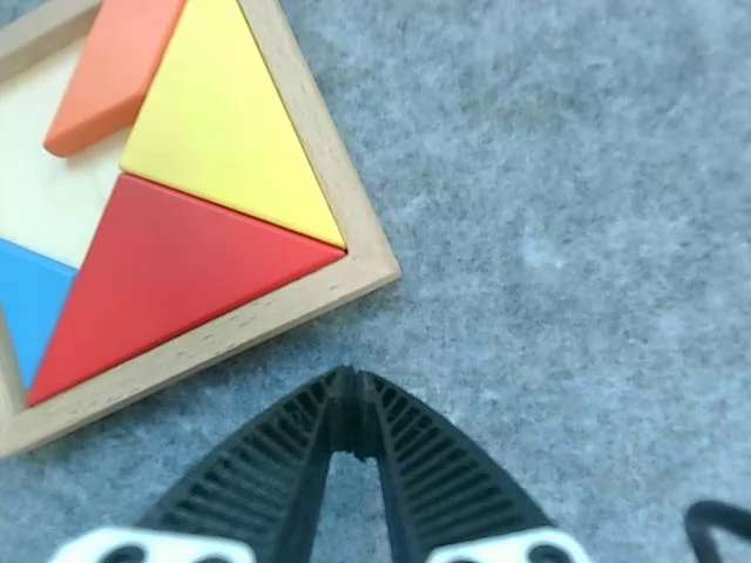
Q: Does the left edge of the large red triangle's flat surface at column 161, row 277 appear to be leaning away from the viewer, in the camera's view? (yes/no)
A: Yes
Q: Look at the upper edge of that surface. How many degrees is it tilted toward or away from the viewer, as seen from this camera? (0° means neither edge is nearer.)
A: 8° away
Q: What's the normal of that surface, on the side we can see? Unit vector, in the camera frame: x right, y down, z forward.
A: [-0.17, -0.12, -0.98]
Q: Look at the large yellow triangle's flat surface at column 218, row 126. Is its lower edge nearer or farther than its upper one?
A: Nearer
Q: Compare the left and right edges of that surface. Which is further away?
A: Left
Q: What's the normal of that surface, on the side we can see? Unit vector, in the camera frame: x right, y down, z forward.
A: [-0.17, -0.13, -0.98]
